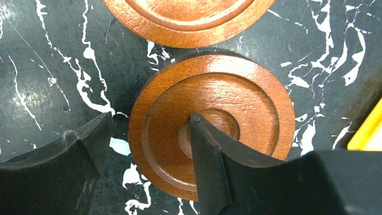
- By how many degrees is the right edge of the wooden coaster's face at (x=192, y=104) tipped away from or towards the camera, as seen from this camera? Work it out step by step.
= Normal (right, down, forward): [0.10, 0.39, -0.92]
Result: 6 deg away from the camera.
